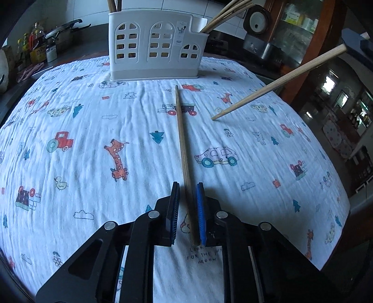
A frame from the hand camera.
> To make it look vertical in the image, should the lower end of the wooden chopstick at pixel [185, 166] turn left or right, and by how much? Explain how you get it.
Ends: lower [196, 245]; upper [176, 85]
Result: turn it 7° left
